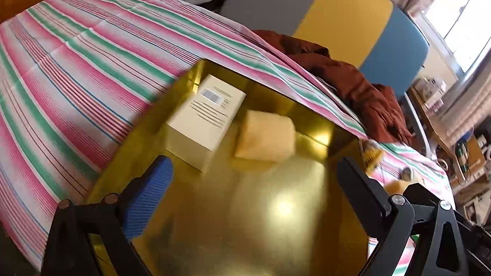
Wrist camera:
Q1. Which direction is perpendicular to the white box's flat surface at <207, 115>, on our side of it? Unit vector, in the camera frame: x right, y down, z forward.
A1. (0.38, -0.51, -0.77)

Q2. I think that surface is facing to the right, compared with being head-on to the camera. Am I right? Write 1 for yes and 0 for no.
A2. 1

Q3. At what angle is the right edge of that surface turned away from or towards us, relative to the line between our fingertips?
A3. away from us by 23 degrees

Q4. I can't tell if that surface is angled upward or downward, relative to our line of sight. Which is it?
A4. upward

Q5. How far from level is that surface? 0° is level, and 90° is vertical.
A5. 2 degrees

